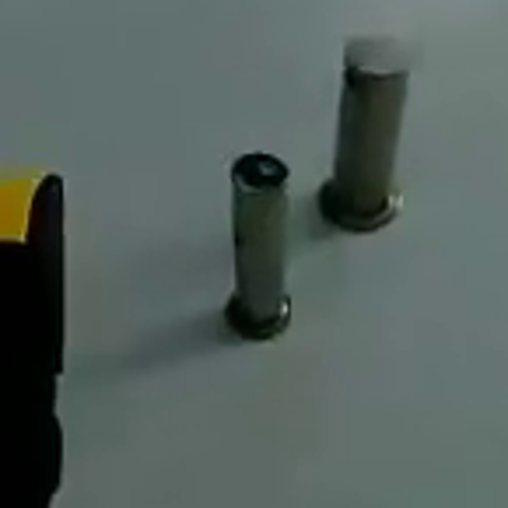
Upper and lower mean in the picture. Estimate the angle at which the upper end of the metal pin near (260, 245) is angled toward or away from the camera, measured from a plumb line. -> 0°
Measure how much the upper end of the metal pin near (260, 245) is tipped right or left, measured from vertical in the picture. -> 0°
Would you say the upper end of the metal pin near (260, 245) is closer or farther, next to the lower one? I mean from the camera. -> Closer
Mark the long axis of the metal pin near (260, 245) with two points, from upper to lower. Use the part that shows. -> (259, 152) and (261, 338)
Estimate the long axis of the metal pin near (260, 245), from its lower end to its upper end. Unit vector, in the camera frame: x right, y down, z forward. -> (-0.01, -0.61, -0.79)
